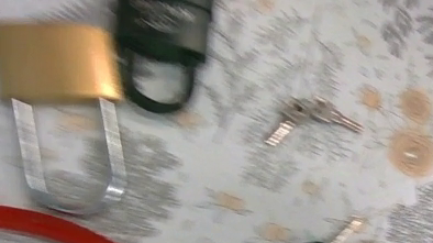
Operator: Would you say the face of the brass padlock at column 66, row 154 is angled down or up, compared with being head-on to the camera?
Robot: Up
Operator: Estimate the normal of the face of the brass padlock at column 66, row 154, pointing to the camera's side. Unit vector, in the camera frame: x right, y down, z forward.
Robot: x=-0.01, y=-0.39, z=-0.92
